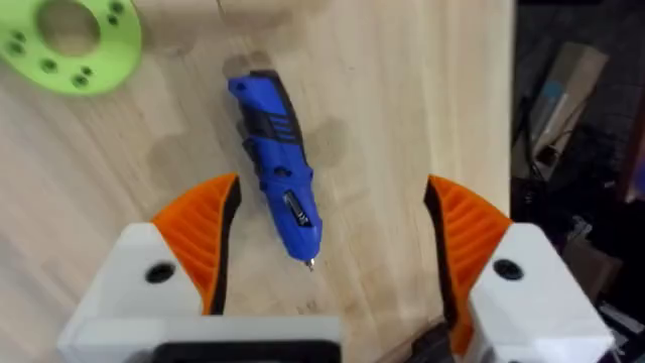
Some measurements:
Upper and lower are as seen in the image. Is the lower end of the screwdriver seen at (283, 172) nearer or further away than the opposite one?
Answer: Further away.
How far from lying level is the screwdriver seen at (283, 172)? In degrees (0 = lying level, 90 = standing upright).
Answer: 1°.
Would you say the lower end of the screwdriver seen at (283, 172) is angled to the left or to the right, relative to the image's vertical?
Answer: Right.
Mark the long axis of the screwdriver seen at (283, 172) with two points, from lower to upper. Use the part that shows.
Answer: (311, 271) and (254, 70)
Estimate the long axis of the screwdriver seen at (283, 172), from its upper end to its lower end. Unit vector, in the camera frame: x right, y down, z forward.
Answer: [0.19, 0.85, 0.49]
